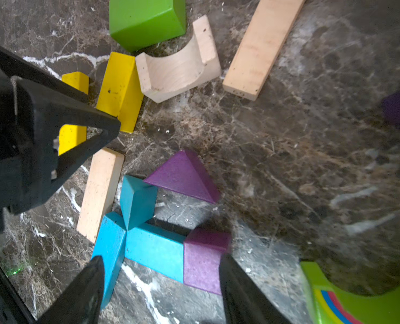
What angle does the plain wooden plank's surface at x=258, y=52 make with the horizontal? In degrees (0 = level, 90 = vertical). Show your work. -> Normal (right, down, forward): (-0.25, 0.00, -0.97)
Up: (-0.24, 0.00, -0.97)
Result: 0 degrees
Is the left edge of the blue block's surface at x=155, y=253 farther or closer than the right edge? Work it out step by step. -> Normal (right, down, forward): (-0.24, 0.00, -0.97)
Result: farther
